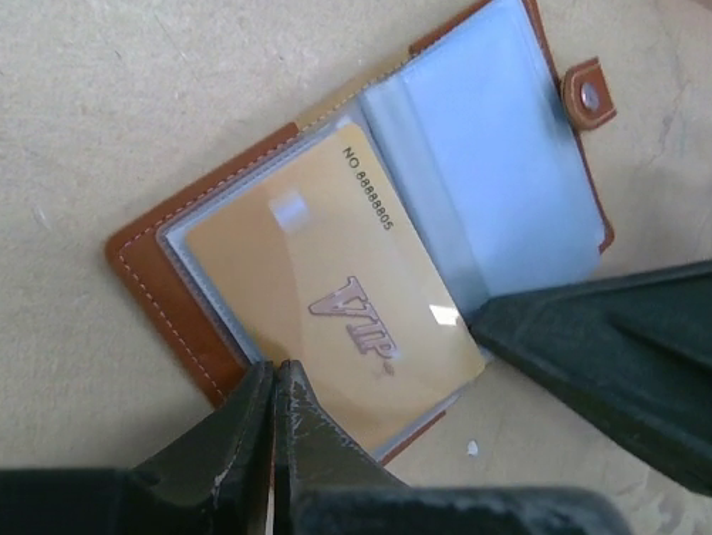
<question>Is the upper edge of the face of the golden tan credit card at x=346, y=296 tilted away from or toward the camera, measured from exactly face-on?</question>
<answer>Toward the camera</answer>
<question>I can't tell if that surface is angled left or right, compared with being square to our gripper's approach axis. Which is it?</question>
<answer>Right</answer>
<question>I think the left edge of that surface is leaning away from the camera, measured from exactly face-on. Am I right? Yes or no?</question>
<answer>No</answer>
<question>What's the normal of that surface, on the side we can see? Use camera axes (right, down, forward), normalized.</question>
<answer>(0.42, 0.16, -0.89)</answer>
